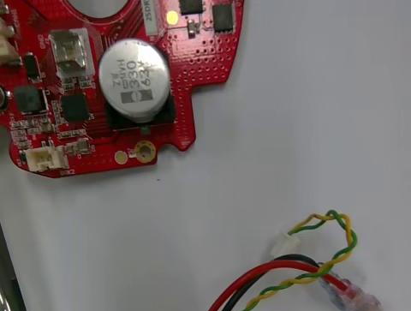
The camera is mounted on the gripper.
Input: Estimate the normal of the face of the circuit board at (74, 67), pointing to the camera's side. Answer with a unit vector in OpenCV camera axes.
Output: (0.13, -0.02, -0.99)
